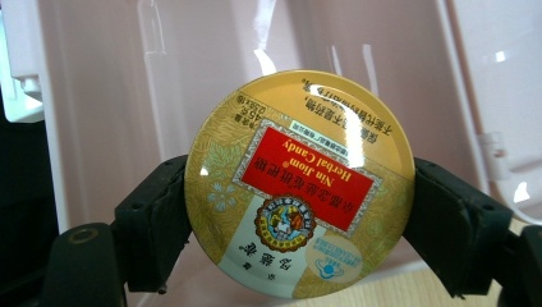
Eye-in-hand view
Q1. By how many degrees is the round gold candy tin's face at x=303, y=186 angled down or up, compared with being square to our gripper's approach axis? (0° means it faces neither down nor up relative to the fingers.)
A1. 14° up

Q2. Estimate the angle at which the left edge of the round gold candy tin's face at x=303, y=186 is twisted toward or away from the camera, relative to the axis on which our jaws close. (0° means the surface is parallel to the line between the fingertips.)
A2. 2° toward the camera

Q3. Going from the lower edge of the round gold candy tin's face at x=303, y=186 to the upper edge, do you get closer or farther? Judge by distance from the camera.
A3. closer

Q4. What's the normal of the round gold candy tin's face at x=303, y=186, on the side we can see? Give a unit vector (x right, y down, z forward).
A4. x=0.04, y=0.07, z=-1.00

